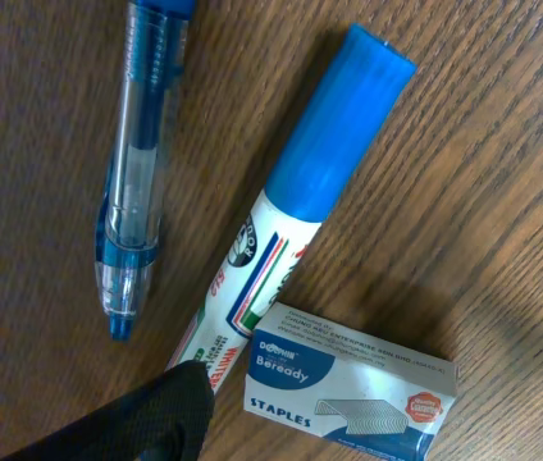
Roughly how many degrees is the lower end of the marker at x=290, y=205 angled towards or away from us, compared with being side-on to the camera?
Away by 33 degrees.
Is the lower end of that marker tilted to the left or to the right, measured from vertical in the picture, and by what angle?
Left by 30 degrees.
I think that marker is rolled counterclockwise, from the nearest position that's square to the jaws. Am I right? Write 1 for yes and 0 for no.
0
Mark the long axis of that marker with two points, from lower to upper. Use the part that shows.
x=190, y=381 and x=385, y=42
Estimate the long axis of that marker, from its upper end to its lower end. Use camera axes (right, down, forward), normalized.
x=-0.41, y=0.76, z=0.51
